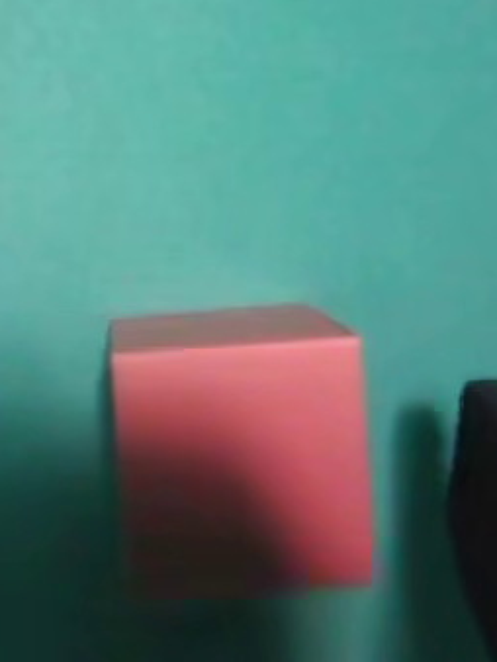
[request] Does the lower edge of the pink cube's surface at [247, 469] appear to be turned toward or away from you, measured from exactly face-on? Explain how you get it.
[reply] Normal (right, down, forward): x=0.13, y=0.16, z=-0.98
Result: Away.
